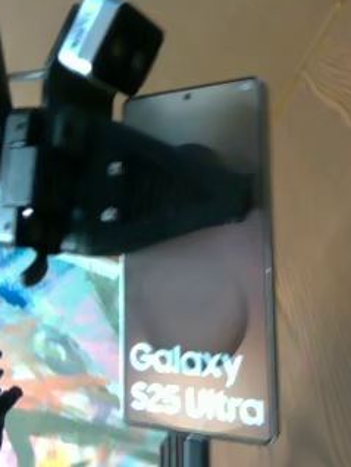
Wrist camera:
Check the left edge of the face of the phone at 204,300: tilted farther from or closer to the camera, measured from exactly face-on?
farther
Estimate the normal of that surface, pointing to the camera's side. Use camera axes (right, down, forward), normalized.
x=-0.51, y=-0.01, z=-0.86
